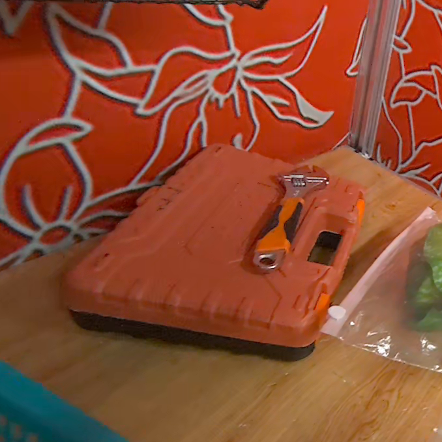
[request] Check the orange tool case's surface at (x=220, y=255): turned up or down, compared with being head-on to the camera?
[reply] Up.
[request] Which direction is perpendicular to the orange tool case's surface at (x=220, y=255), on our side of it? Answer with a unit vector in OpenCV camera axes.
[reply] x=0.03, y=-0.80, z=-0.60
